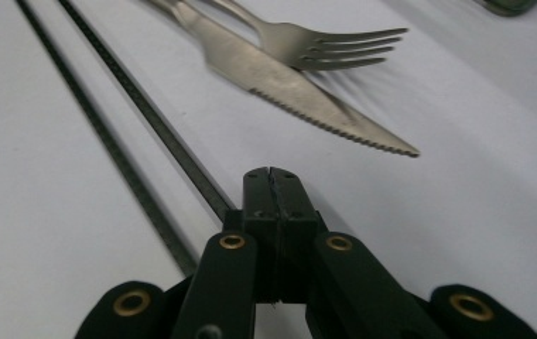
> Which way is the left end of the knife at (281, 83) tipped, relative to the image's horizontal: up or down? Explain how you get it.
Ends: left (148, 2); right (411, 163)
Result: Up.
